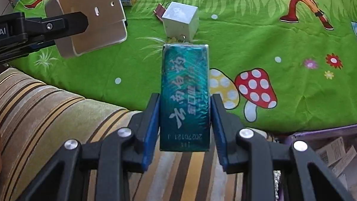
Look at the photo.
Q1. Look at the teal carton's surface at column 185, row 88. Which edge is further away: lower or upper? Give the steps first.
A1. Normal (right, down, forward): [-0.04, -0.14, -0.99]
Result: the upper edge

